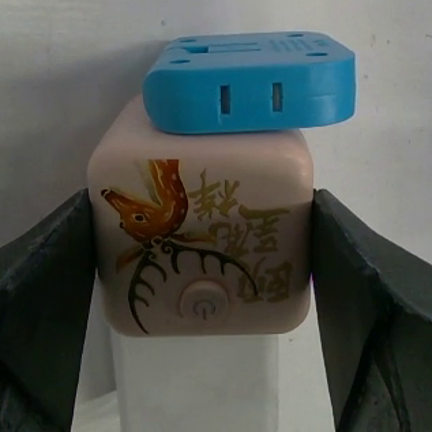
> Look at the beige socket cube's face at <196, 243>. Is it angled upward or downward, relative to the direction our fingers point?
Up.
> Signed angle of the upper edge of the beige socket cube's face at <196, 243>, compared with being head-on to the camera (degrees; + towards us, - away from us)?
26
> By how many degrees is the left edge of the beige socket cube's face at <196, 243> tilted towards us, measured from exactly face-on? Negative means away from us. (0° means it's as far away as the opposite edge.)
0
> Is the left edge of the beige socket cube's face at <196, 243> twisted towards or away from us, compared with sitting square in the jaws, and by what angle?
4° towards.
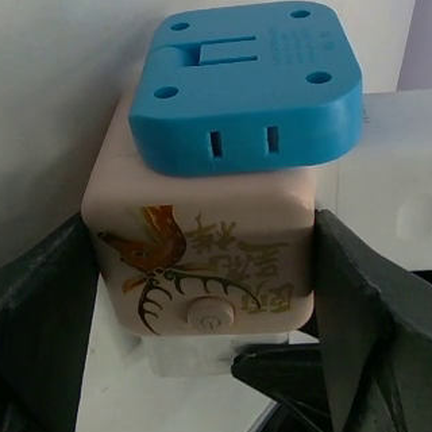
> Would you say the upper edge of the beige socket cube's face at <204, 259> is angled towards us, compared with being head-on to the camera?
Yep.
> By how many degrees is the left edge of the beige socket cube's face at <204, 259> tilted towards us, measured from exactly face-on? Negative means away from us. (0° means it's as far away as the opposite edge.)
-3
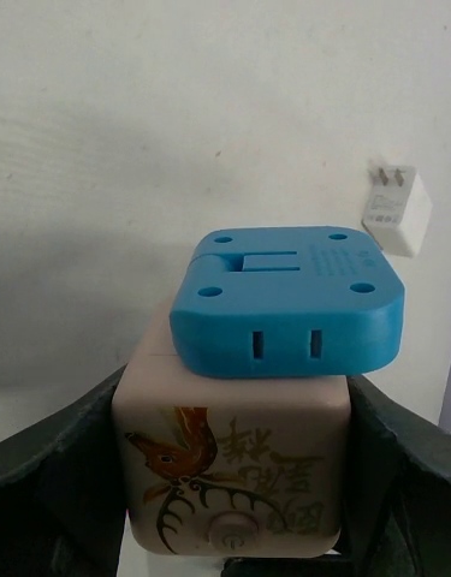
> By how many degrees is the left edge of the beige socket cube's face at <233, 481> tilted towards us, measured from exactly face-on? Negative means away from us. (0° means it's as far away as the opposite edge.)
-4
